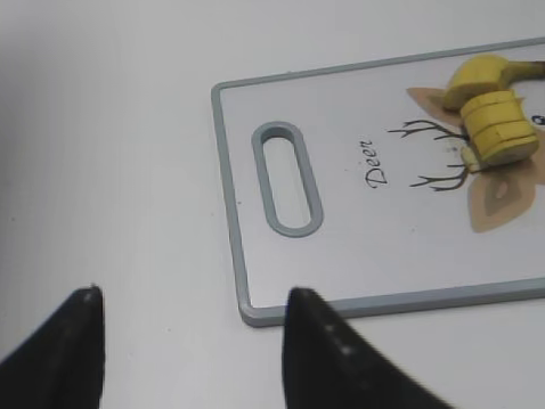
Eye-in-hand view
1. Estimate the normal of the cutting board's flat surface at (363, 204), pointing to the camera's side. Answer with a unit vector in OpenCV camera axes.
(0.00, -0.60, -0.80)
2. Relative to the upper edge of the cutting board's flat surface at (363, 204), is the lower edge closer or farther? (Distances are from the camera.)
Closer
